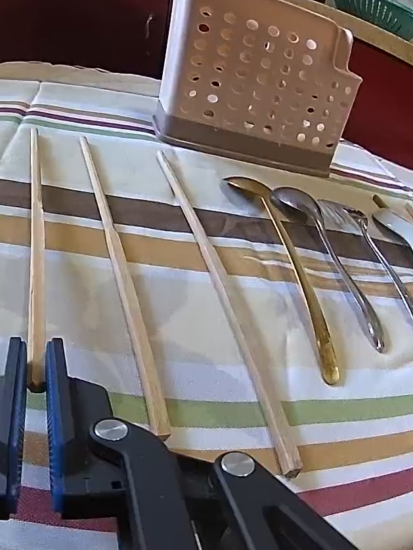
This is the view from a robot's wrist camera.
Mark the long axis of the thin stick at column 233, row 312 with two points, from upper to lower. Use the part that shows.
column 157, row 152 and column 289, row 478
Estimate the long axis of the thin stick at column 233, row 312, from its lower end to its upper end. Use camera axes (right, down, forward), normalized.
(-0.30, -0.69, 0.66)
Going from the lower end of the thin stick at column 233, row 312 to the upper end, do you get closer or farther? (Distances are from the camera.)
Farther.
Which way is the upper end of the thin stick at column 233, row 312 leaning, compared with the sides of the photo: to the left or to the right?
Left.
